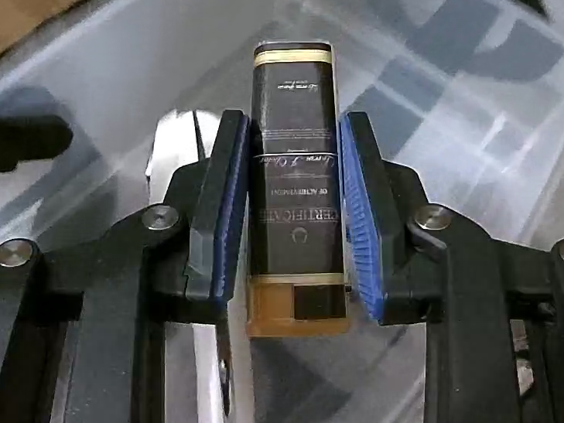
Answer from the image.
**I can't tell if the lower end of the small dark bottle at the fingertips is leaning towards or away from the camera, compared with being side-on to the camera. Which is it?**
towards

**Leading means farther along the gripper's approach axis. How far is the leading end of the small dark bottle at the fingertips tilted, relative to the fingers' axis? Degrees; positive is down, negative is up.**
-39

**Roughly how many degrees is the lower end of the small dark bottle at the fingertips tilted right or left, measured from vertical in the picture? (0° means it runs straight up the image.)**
1° right

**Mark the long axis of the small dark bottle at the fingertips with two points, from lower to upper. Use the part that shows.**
(298, 338) and (293, 41)

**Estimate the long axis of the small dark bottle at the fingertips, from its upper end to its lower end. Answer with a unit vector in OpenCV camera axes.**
[0.00, 0.98, -0.22]

